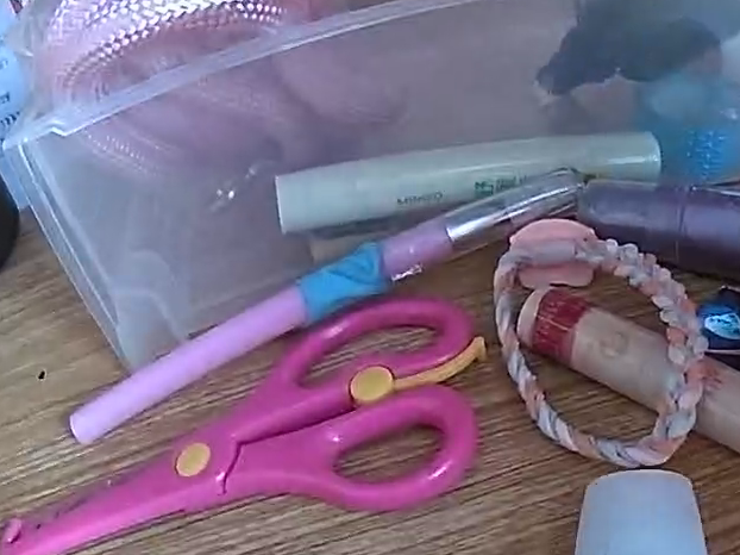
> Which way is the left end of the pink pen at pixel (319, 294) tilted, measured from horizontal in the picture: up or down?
Down.
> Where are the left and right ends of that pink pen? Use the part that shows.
(73, 434) and (582, 178)
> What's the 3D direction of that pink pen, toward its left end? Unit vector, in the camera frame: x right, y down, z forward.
(-0.91, 0.41, 0.03)
